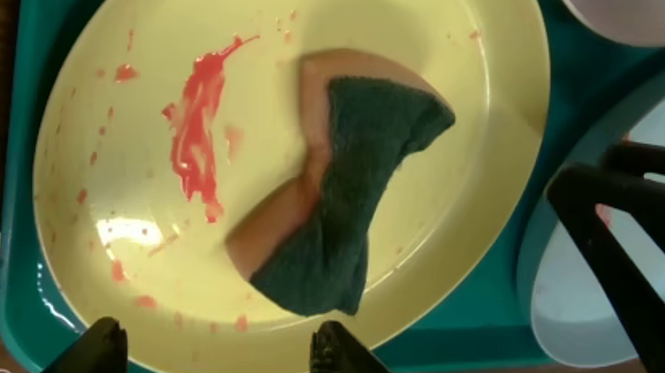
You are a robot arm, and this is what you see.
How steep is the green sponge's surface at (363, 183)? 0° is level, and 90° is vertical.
16 deg
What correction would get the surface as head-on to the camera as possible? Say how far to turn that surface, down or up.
turn it up by 19 deg
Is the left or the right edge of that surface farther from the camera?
the right edge
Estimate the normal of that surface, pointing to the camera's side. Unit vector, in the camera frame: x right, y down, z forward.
x=0.28, y=0.31, z=-0.91
